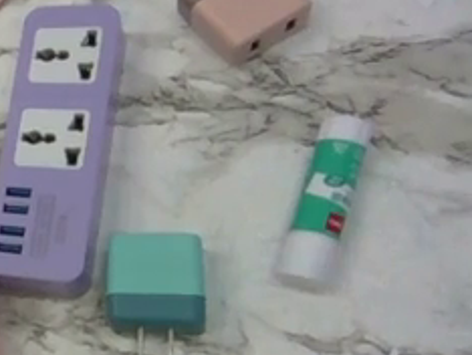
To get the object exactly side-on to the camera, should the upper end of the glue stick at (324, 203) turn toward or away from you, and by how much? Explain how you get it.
Ends: upper (348, 116); lower (300, 287)
Axis, lower to upper (right, down, forward): (0.22, -0.92, 0.33)
Result: turn it toward me by 19 degrees
